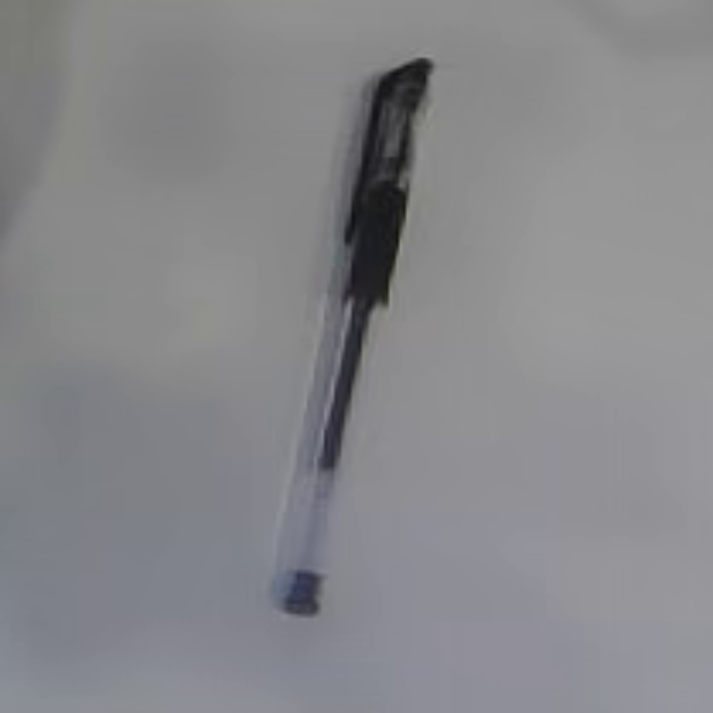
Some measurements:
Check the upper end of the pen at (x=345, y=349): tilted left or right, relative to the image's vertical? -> Right.
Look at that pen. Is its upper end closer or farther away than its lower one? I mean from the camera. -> Farther away.
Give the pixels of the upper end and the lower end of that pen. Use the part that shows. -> (x=412, y=60) and (x=284, y=613)
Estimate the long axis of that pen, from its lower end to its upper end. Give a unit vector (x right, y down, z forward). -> (0.17, -0.88, 0.43)
